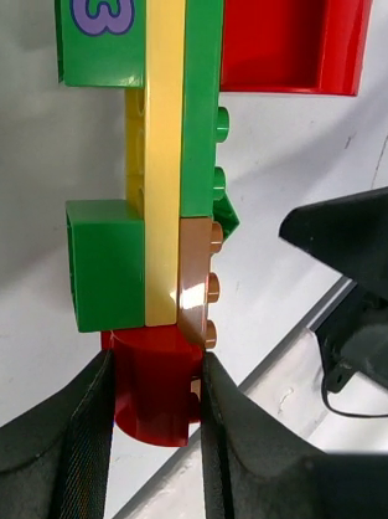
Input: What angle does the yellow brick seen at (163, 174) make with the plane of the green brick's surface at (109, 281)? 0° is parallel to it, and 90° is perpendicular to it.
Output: 4 deg.
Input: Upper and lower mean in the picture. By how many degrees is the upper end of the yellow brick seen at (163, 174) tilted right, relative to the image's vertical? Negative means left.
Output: 0
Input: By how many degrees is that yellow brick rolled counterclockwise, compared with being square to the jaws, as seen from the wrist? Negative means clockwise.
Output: 0
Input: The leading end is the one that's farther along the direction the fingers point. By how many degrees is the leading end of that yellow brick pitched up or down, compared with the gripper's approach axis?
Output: 63 deg up.
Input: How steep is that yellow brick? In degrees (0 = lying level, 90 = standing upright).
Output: 1 deg.
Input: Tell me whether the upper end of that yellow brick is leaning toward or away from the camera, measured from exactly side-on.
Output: Toward.
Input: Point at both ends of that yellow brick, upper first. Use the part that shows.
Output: (163, 0) and (163, 325)
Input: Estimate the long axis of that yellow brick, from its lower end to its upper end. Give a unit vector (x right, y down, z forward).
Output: (0.03, -0.95, -0.32)
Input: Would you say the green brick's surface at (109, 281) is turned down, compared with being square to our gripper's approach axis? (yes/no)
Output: No.
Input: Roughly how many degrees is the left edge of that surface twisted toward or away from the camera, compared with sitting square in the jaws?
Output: 9 deg toward.
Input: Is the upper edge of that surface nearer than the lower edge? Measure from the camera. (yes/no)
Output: Yes.
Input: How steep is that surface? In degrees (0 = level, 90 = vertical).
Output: 32 deg.
